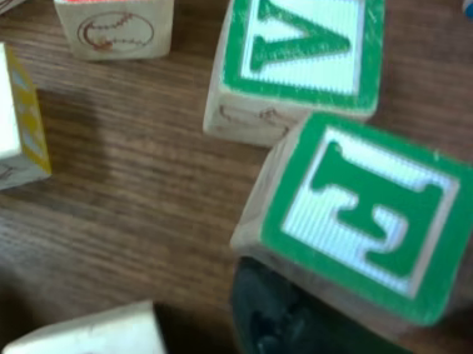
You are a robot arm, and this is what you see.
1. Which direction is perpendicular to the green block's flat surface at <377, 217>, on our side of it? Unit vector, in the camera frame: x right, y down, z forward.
[0.12, -0.20, -0.97]
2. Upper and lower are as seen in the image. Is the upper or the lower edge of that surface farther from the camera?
Upper.
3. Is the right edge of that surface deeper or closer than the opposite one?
Deeper.
